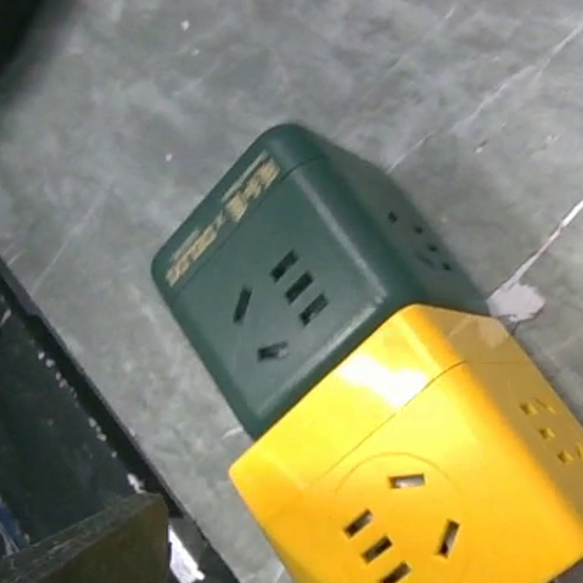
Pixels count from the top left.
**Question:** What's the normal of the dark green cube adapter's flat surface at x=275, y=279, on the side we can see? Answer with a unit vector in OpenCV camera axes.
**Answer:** x=-0.55, y=-0.15, z=-0.82

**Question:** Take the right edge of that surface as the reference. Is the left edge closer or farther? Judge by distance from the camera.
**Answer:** farther

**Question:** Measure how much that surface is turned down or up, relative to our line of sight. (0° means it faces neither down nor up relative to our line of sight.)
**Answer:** up by 11°

